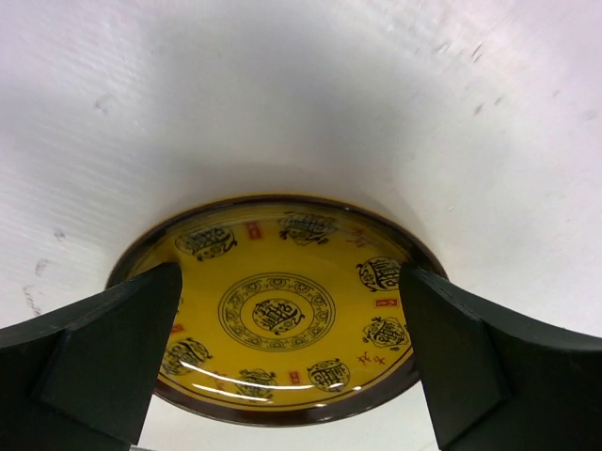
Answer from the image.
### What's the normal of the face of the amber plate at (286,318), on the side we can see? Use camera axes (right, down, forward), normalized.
x=0.00, y=0.55, z=-0.84

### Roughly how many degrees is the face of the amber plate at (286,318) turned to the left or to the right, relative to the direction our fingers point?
1° to the right

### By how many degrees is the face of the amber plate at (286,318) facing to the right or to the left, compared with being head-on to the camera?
2° to the left

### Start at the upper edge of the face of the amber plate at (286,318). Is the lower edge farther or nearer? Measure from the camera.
Farther

